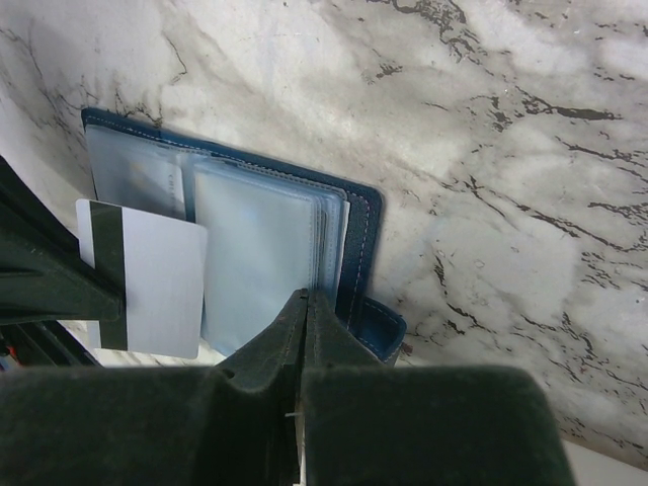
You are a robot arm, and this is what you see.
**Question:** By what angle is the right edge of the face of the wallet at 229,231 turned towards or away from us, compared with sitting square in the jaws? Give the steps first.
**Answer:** Normal (right, down, forward): [-0.50, 0.33, -0.80]
Line between the fingertips: [1.00, -0.02, -0.02]
Result: Towards by 29°.

